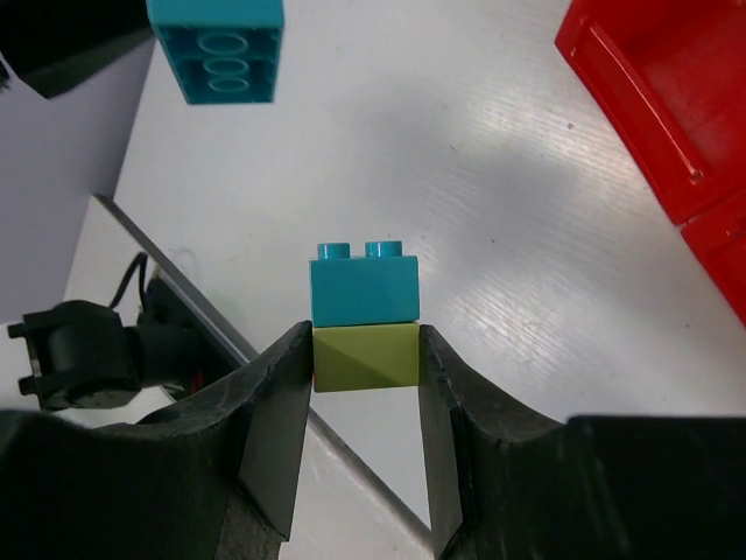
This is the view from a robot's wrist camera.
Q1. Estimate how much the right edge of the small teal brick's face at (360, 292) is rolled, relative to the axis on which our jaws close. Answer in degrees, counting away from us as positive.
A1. 7

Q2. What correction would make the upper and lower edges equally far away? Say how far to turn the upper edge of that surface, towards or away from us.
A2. turn it away from us by 2 degrees

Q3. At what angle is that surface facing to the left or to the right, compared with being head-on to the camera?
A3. right by 4 degrees

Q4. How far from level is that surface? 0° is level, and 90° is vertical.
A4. 42 degrees

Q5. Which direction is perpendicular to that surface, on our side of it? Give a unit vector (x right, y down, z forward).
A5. x=0.09, y=0.01, z=-1.00

